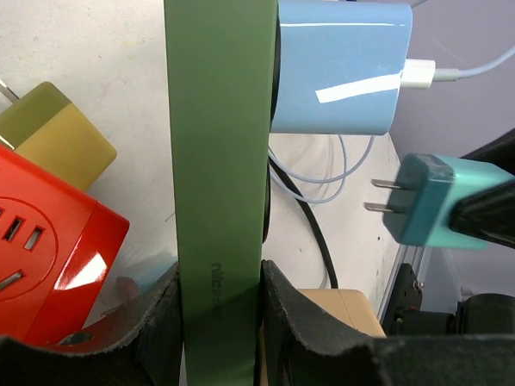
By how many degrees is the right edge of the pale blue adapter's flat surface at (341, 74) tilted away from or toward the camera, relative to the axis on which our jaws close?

away by 4°

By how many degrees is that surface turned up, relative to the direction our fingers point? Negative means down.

24

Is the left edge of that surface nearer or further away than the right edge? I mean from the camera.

nearer

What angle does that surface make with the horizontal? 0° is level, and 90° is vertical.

50°

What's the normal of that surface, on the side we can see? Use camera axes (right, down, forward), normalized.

(0.12, 0.36, -0.93)

